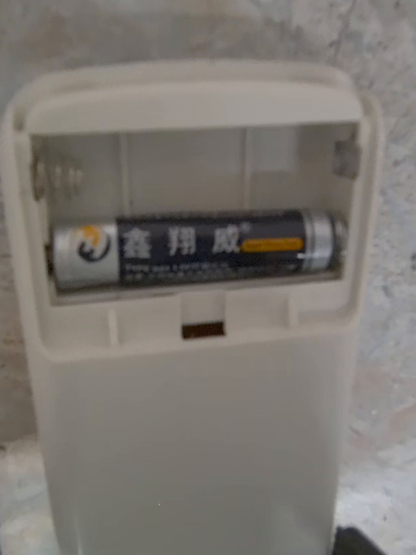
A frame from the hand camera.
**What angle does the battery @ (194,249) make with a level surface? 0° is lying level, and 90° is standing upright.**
1°.

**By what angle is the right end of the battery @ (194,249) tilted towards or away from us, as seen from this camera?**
Away by 13°.

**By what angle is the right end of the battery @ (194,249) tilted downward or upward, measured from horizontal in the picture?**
Up by 3°.

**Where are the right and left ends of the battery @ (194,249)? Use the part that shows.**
(345,240) and (50,257)

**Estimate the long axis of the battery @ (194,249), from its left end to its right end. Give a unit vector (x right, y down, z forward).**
[0.97, -0.06, 0.22]

